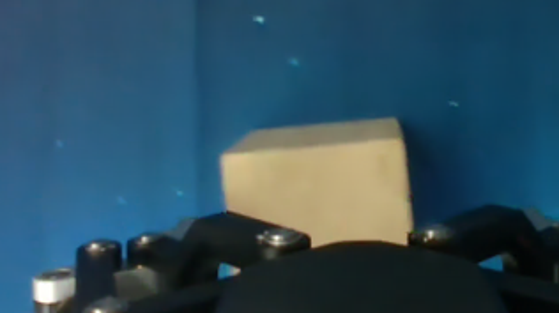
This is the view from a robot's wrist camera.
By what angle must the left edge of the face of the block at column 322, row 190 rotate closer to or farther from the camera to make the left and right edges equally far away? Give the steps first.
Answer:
Normal (right, down, forward): [-0.11, 0.18, -0.98]
Result: Turn it closer to the camera by 3°
